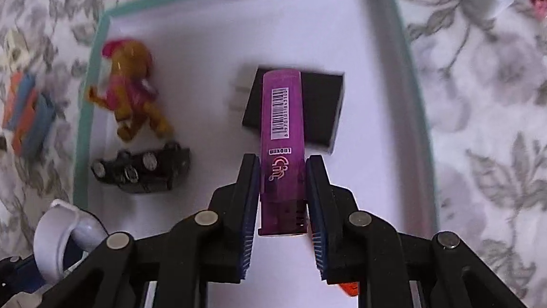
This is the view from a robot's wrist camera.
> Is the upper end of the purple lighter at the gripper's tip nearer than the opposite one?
No
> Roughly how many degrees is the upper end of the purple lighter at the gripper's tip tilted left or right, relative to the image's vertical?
Left by 3°
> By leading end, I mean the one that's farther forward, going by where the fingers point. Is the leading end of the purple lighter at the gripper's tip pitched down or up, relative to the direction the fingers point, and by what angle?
Up by 47°
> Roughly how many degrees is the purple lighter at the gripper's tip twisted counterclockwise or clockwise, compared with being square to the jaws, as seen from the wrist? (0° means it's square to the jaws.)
Counterclockwise by 3°
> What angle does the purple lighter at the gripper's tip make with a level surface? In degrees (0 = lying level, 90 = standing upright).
7°
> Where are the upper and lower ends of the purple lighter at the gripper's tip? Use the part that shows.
x=279, y=69 and x=286, y=234
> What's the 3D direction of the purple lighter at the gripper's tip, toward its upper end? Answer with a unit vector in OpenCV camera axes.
x=-0.03, y=-0.97, z=0.26
